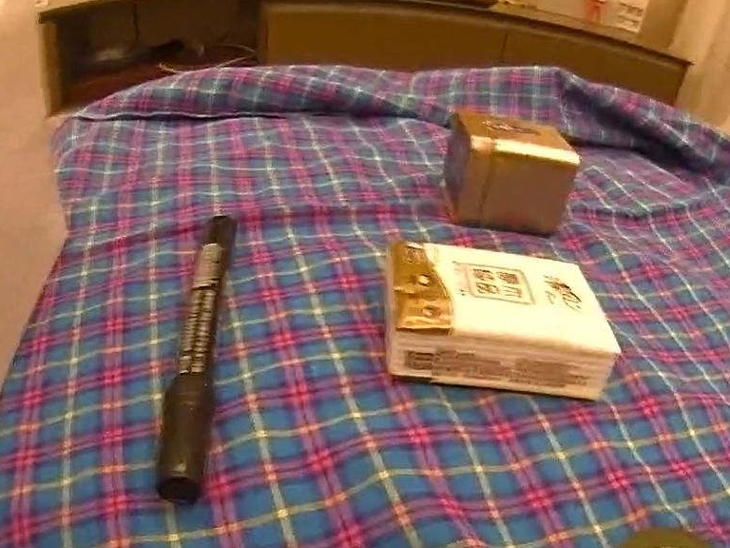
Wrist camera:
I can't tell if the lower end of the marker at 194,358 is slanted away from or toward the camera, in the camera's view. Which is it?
Toward the camera.

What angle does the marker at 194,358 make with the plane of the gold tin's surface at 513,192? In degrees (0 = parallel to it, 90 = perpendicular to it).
86°.

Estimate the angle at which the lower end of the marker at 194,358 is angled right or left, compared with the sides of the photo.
Left by 8°.

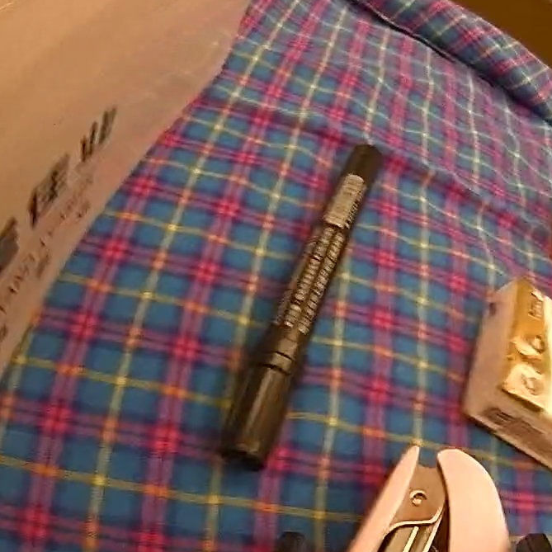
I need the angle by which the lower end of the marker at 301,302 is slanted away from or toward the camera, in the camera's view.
Toward the camera by 41°.

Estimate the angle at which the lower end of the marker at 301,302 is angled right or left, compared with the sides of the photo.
Left by 23°.

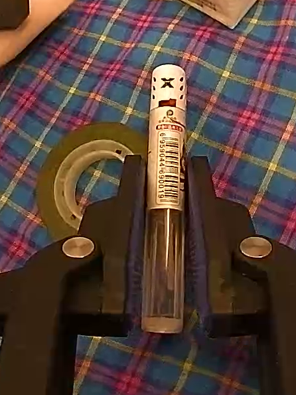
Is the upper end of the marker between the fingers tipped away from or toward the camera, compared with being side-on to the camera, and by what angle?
Away from the camera by 14°.

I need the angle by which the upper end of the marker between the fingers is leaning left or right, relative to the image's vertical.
Right by 1°.

